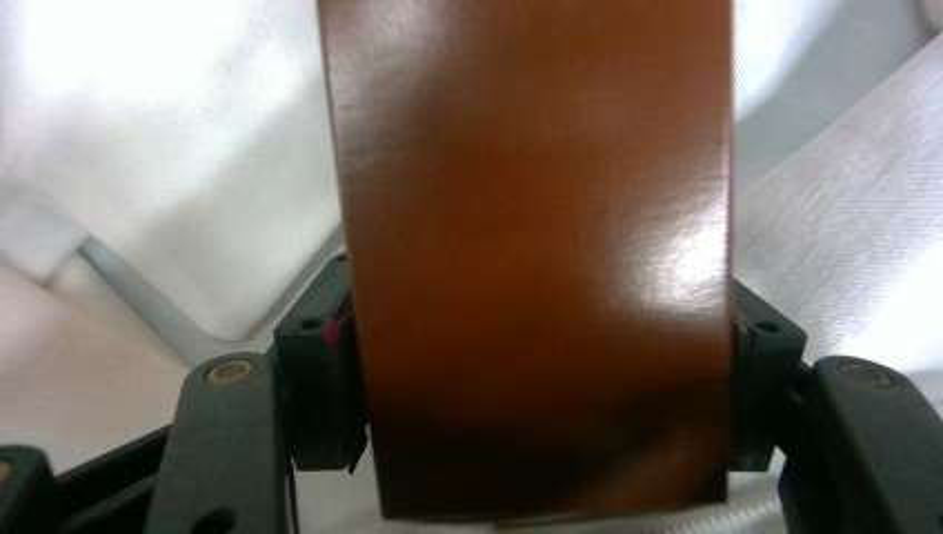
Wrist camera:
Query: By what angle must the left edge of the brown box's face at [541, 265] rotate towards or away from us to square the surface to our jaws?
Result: turn it 3° towards us
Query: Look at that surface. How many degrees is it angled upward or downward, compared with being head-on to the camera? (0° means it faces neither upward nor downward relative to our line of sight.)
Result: 10° downward
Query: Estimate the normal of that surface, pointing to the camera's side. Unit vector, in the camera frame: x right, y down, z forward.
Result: [-0.06, 0.17, -0.98]
